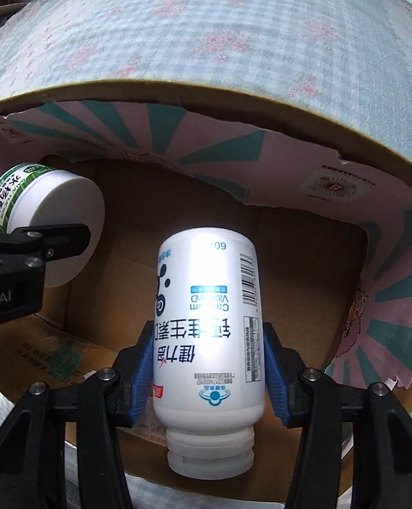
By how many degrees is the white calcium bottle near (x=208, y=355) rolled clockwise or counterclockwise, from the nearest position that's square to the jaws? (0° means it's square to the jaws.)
0 deg.
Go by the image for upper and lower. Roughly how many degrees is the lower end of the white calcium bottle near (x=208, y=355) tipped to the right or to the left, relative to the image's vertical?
0 deg.
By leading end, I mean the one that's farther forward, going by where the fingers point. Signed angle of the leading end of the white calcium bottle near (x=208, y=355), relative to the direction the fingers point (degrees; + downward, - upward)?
-60
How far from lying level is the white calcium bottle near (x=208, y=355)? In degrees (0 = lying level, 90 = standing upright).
20 deg.
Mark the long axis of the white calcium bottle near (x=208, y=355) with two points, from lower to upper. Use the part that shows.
(x=207, y=479) and (x=208, y=227)
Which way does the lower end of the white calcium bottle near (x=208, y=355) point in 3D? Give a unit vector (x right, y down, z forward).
(-0.01, 0.95, -0.32)
